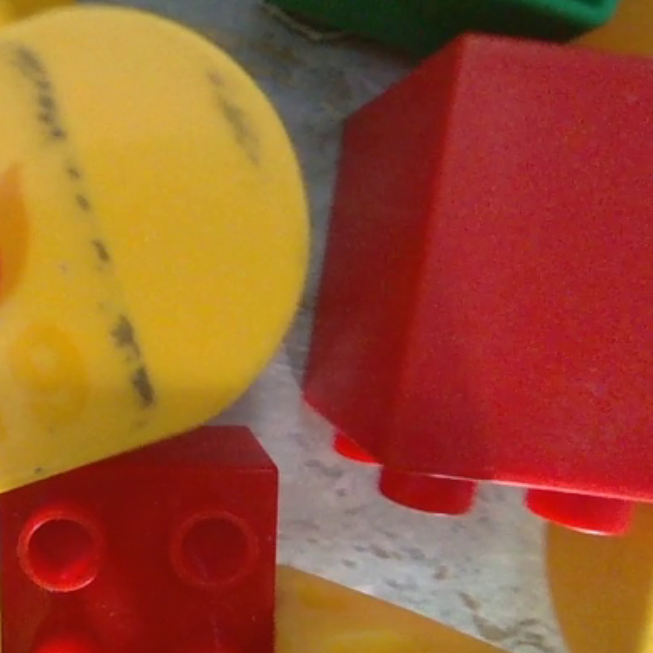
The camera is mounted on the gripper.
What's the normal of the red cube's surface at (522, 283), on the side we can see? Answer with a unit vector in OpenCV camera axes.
(0.27, 0.08, -0.96)
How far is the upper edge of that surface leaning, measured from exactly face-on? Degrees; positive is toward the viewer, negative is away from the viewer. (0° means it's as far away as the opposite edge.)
2
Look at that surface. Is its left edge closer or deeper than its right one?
Closer
